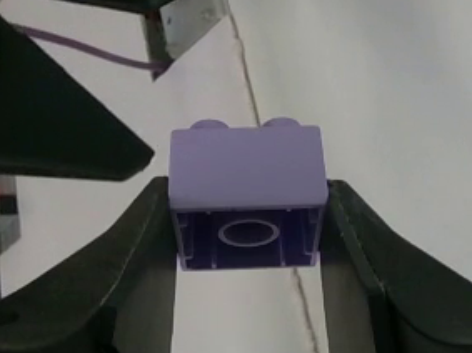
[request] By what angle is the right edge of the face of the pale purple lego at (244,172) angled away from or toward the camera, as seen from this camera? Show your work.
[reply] Normal (right, down, forward): (0.01, -0.52, -0.85)
Result: Away by 1 deg.
